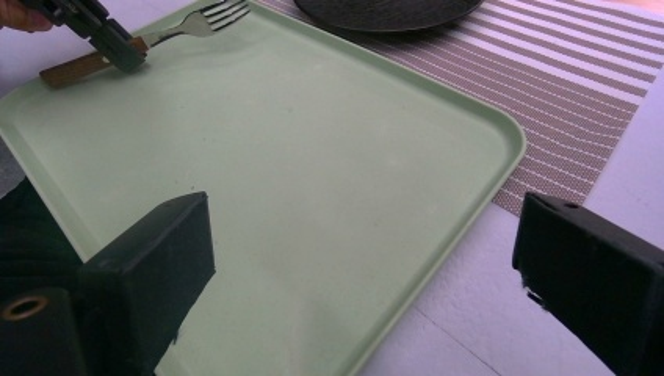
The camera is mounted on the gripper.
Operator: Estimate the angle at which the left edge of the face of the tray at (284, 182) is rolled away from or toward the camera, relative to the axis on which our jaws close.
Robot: Away by 5 deg.
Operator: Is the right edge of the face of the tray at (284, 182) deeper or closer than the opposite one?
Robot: Closer.
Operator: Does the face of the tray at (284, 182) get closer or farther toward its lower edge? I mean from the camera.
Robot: Closer.
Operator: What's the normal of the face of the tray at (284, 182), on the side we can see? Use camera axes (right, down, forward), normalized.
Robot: x=-0.08, y=-0.58, z=-0.81
